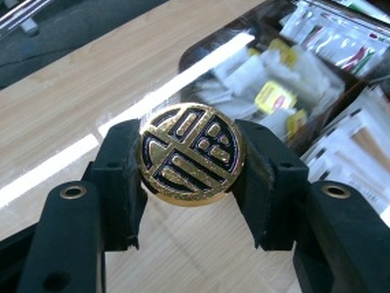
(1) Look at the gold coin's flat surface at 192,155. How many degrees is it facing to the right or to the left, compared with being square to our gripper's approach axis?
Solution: Left by 1 degree.
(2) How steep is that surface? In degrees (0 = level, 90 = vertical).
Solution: 9 degrees.
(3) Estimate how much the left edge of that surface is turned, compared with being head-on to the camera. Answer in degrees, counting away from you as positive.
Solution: -4
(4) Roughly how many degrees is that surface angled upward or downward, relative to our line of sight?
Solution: Up by 24 degrees.
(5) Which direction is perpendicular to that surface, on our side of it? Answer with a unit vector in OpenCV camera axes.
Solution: x=0.08, y=-0.43, z=-0.90
